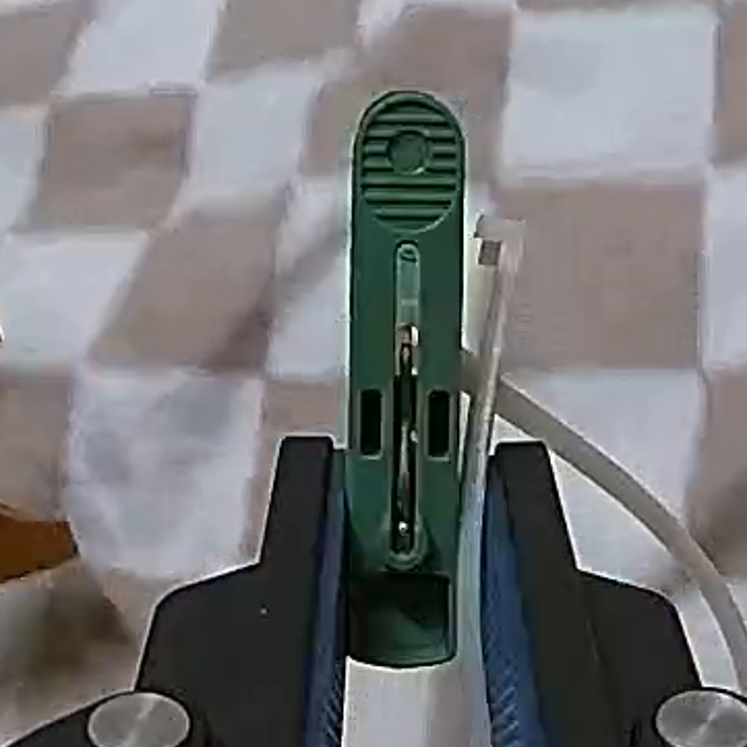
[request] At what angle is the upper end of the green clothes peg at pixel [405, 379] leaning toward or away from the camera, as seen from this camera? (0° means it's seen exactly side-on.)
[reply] 1 deg away.
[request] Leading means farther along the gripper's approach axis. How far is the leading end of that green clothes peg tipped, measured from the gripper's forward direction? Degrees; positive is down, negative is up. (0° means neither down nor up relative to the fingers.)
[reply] -64
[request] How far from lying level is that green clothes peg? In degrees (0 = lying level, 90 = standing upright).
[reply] 24 deg.
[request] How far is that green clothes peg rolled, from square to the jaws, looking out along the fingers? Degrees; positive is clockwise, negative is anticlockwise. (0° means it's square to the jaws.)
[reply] 1
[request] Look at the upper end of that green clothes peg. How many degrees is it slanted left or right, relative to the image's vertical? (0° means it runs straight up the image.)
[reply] 1 deg right.
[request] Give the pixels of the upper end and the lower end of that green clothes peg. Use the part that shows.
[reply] [410, 92] and [401, 665]
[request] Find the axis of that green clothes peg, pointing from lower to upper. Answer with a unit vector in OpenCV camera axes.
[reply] (0.02, -1.00, 0.02)
